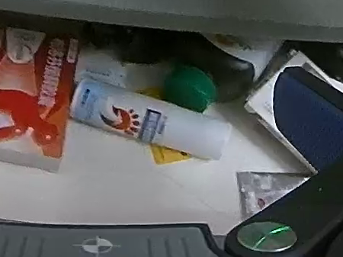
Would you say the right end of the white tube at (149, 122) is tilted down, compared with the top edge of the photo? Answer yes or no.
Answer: Yes
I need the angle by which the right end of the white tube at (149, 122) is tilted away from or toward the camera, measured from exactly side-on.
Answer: 2 degrees away
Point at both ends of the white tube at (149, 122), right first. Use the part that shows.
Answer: (225, 146) and (74, 95)
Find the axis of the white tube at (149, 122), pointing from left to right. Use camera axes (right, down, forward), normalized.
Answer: x=0.95, y=0.32, z=0.07
